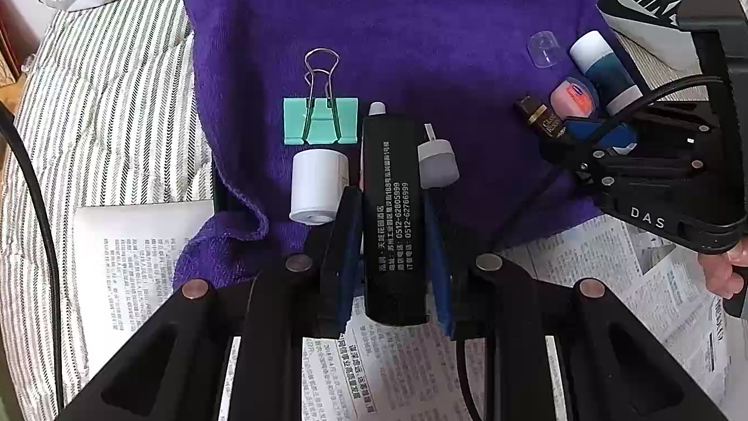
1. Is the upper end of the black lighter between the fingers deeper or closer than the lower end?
Deeper.
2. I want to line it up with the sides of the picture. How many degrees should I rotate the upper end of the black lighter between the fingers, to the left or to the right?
Turn it 2° right.
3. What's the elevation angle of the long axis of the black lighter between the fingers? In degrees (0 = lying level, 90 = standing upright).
3°.
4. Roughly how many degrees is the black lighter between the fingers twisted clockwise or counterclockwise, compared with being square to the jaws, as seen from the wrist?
2° CCW.
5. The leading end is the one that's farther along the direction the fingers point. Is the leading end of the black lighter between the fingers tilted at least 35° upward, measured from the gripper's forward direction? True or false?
True.
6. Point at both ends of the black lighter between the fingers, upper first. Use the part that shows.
(389,102) and (396,327)
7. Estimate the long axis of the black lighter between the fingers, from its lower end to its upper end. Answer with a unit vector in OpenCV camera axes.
(-0.01, -0.98, 0.19)
